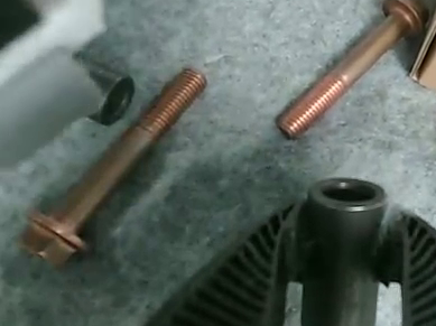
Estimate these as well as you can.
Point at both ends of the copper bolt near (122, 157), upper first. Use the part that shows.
(198, 72) and (35, 256)
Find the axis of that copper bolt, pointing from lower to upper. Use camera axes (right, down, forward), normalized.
[0.57, -0.78, 0.27]
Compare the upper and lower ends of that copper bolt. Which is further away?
The upper end
